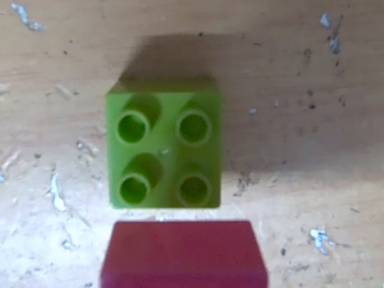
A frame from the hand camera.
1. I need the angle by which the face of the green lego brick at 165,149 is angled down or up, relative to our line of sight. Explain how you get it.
Normal (right, down, forward): x=0.06, y=0.31, z=-0.95
Result: down by 19°
